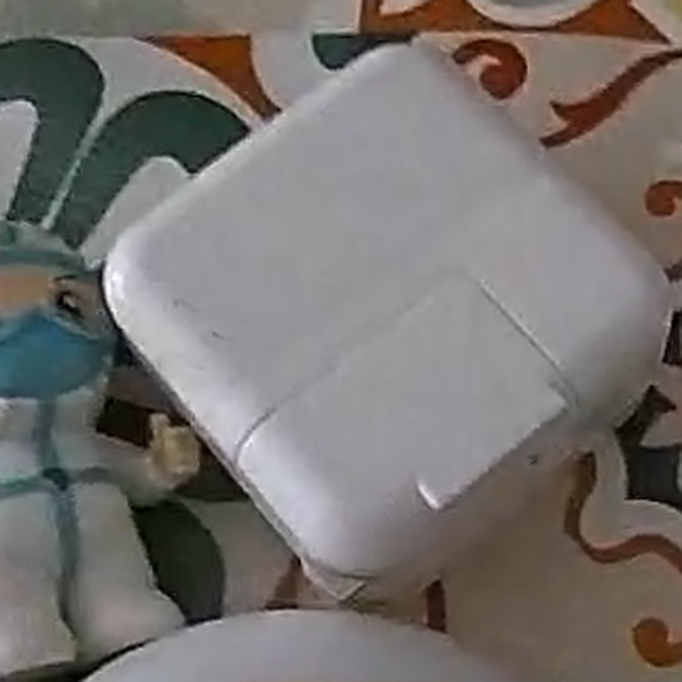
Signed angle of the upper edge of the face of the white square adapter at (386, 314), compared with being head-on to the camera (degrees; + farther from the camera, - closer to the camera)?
23
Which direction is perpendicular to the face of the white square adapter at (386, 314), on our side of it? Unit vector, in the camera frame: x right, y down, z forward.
(-0.11, -0.37, -0.92)
